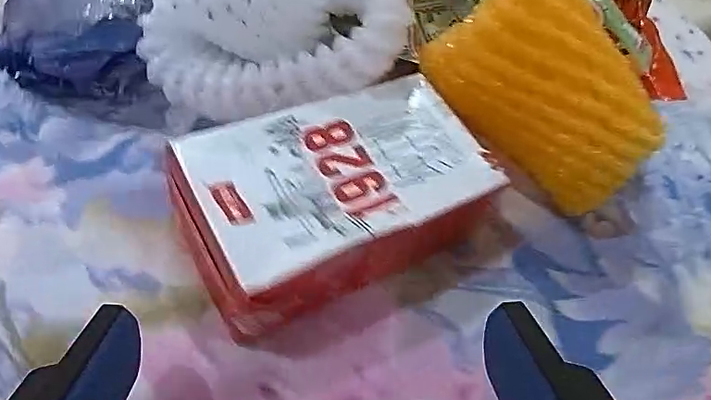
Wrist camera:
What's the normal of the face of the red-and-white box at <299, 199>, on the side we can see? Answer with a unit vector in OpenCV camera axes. [0.27, -0.57, -0.78]
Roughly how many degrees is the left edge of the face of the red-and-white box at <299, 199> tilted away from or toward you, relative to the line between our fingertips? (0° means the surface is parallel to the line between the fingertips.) 11° toward me
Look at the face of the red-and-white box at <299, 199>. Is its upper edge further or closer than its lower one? further
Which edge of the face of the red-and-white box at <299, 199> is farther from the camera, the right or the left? the right edge
